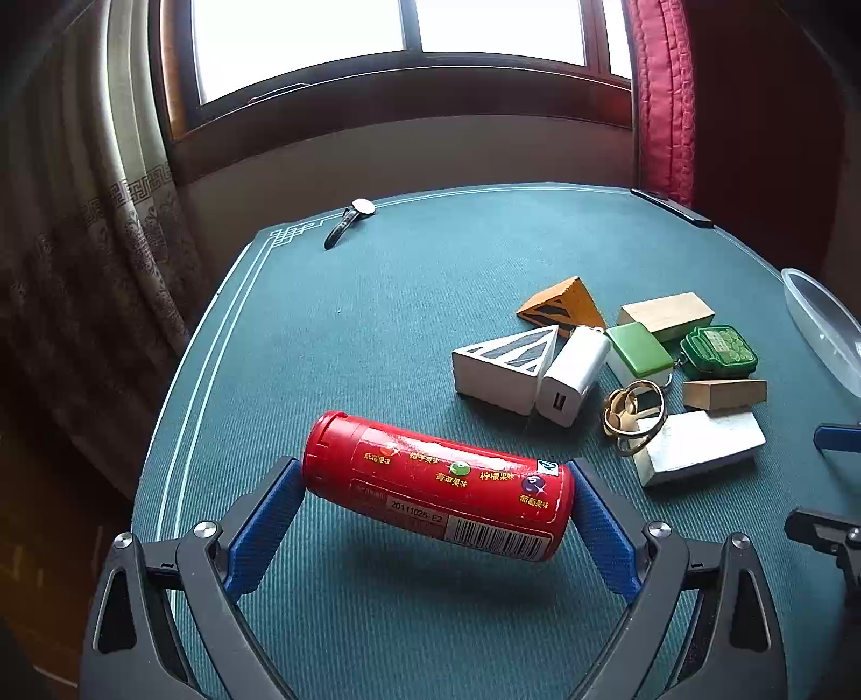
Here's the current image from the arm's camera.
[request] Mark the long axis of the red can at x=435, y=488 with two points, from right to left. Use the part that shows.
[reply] x=569, y=515 and x=304, y=448
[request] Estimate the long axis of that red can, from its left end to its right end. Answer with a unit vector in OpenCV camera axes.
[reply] (0.96, 0.17, -0.23)
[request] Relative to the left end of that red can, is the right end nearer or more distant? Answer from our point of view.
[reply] Nearer
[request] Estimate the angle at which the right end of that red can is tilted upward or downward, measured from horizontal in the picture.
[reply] Down by 14 degrees
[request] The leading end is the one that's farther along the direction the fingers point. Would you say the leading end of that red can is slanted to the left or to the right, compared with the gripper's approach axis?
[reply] Left
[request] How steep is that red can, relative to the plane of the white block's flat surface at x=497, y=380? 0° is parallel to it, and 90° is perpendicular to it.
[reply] 12 degrees
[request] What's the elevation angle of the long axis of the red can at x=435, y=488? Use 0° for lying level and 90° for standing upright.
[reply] 3 degrees
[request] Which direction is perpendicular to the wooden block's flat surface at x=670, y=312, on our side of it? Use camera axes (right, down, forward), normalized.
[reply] (-0.08, -0.72, -0.69)
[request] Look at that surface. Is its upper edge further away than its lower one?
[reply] Yep
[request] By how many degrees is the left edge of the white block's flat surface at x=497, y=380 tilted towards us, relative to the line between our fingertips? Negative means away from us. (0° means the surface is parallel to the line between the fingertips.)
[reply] -29
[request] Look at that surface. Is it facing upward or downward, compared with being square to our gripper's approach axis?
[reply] Down
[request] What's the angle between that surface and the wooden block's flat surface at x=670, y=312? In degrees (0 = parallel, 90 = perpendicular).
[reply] 89 degrees
